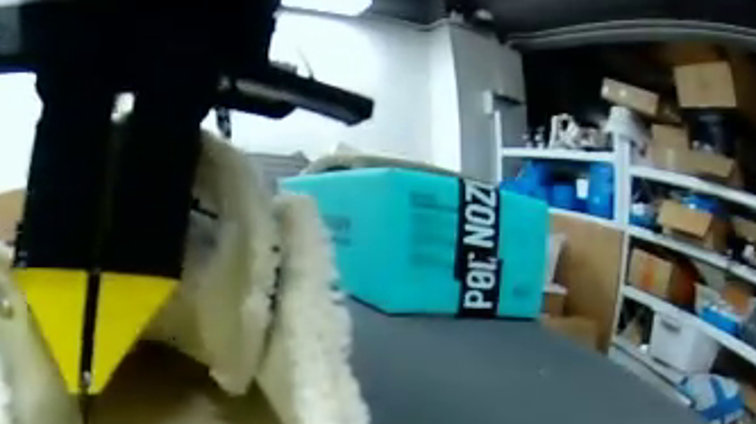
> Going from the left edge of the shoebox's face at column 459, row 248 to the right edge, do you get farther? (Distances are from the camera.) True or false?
True
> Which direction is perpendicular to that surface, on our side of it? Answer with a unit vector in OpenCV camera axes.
x=0.48, y=0.03, z=-0.88
